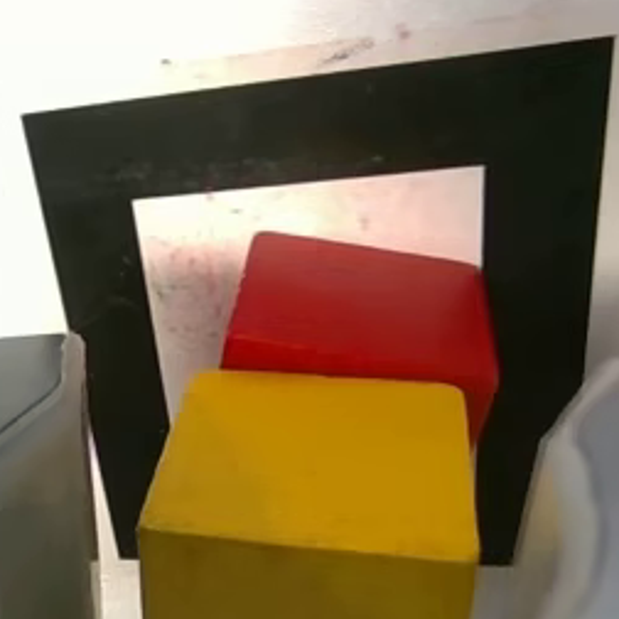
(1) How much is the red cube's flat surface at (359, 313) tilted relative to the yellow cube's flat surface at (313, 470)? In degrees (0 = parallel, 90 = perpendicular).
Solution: 7°
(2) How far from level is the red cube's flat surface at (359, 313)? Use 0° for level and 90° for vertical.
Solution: 87°
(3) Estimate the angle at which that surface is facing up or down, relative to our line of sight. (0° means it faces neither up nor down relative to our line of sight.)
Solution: 61° up
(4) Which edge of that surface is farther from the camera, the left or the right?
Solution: right
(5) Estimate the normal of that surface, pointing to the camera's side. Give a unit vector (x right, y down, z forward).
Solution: x=0.14, y=-0.86, z=-0.49
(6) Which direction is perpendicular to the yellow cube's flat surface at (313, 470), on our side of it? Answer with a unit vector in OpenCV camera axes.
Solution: x=0.02, y=-0.87, z=-0.50
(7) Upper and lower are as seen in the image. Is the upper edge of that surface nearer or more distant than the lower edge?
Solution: more distant
